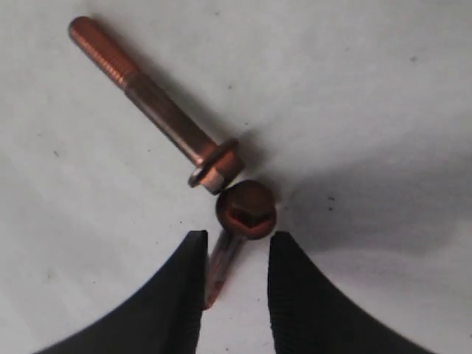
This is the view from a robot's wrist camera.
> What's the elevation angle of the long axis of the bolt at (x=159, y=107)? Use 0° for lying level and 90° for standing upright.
5°
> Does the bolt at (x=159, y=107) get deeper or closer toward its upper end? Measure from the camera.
deeper
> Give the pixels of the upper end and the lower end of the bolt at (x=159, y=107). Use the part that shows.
(x=74, y=19) and (x=231, y=182)
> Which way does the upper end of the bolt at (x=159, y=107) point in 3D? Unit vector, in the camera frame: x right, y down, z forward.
[-0.69, -0.72, 0.11]
